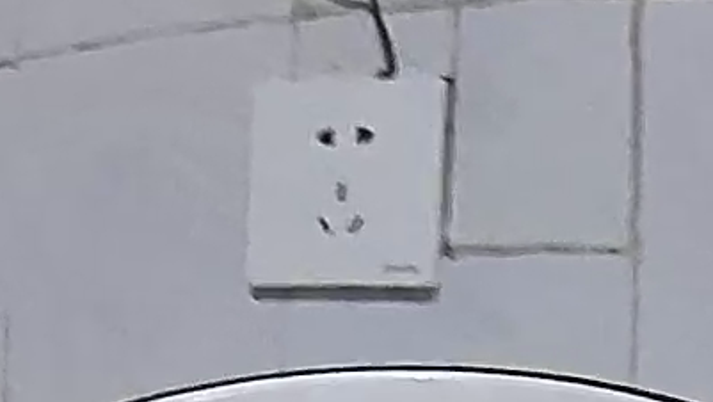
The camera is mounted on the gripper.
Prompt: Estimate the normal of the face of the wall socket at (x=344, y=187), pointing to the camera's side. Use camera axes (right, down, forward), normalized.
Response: x=-0.40, y=-0.15, z=-0.90

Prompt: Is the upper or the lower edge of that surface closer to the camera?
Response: the lower edge

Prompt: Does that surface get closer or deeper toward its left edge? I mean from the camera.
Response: deeper

